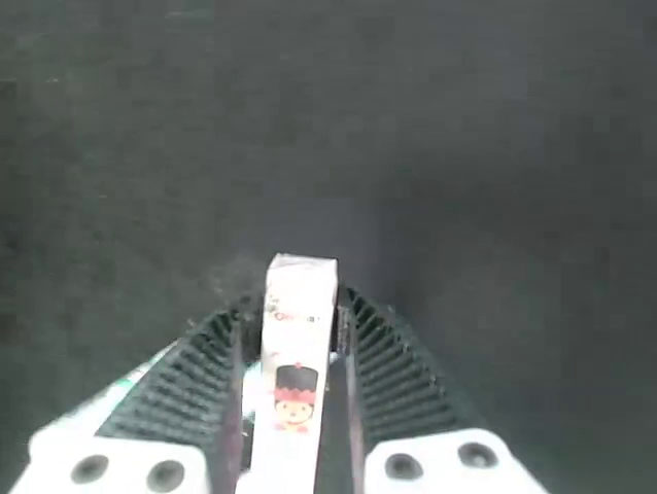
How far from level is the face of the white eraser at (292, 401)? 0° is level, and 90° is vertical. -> 9 deg
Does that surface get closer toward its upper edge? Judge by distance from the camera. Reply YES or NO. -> YES
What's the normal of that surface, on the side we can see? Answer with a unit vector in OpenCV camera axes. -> x=-0.03, y=0.32, z=-0.95
